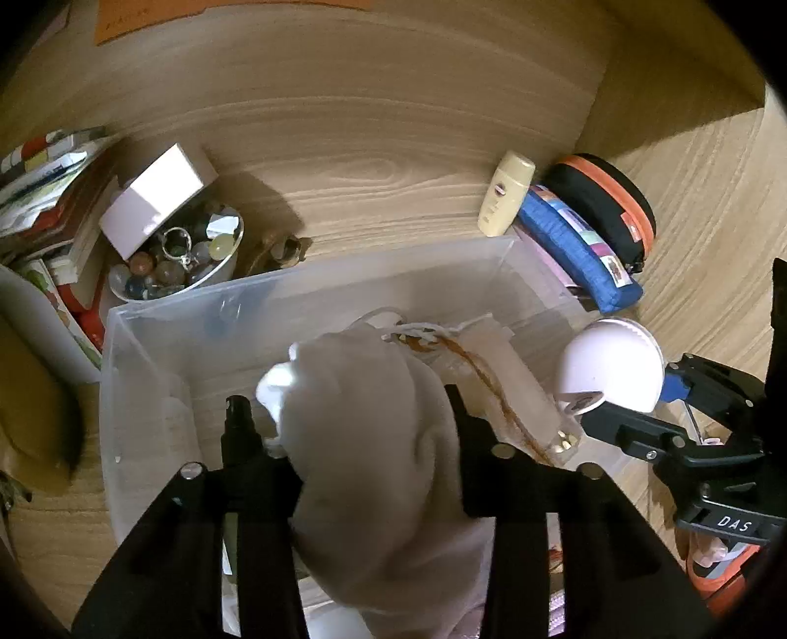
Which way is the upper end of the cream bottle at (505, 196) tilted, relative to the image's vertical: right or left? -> Right
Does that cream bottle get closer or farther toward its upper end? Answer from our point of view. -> Closer
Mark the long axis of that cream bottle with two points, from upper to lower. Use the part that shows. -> (523, 156) and (485, 235)
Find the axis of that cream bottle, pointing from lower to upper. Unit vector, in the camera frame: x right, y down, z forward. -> (0.19, -0.59, -0.78)
